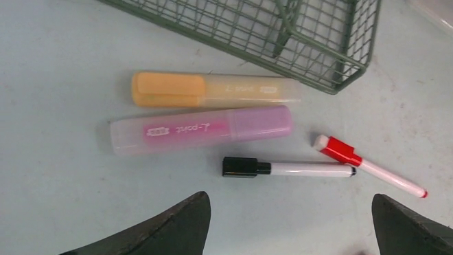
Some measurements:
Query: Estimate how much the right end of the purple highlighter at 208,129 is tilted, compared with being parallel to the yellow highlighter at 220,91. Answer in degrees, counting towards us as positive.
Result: 4
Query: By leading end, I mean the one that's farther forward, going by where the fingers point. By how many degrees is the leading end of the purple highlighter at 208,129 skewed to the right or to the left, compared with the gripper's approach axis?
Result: 71 degrees to the right.
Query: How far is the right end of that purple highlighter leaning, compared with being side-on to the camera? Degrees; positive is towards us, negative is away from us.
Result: -5
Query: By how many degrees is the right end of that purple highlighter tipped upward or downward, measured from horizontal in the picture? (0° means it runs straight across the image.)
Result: 7 degrees upward.
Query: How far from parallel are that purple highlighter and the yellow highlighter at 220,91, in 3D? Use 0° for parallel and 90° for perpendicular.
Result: 6 degrees.
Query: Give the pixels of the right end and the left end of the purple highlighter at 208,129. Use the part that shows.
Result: 291,118 and 112,141
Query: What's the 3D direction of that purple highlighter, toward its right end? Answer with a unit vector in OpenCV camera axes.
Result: (0.98, -0.14, 0.13)
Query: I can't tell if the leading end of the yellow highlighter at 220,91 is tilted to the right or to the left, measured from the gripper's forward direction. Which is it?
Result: To the right.
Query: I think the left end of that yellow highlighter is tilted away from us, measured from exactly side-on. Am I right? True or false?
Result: False.
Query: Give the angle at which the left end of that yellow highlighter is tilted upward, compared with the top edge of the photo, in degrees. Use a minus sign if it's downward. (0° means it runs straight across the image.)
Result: 0
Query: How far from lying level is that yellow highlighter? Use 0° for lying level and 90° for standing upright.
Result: 3 degrees.
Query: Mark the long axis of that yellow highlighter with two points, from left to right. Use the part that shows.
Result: 131,91 and 300,91
